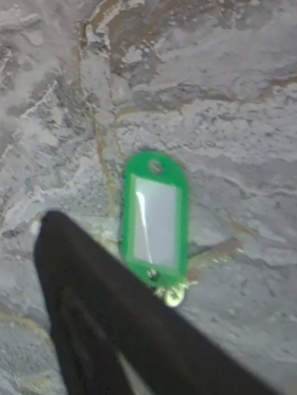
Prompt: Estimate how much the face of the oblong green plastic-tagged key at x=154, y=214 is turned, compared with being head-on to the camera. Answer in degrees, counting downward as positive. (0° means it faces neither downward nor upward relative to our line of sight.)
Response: 0

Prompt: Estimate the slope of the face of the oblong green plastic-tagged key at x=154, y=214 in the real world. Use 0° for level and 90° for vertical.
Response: 4°

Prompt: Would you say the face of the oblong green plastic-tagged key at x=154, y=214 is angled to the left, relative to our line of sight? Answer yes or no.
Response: No

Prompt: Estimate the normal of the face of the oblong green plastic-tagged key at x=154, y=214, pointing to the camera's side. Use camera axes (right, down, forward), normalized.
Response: x=0.24, y=-0.03, z=-0.97

